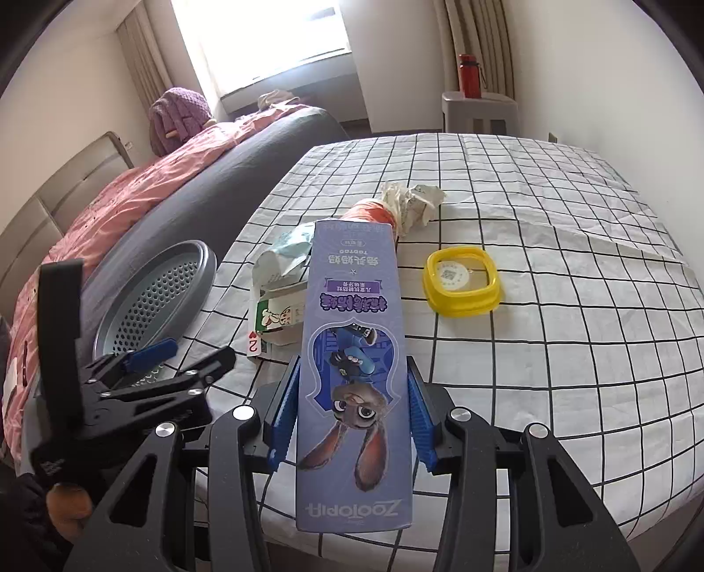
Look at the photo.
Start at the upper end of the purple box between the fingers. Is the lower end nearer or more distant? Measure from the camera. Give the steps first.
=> Ends: lower x=352, y=533; upper x=352, y=219
Axis, upper to lower (right, down, forward): [0.00, 0.82, -0.57]
Result: Nearer
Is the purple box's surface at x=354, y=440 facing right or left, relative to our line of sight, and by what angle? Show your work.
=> Normal (right, down, forward): [0.06, -0.60, -0.80]
Result: 4° right
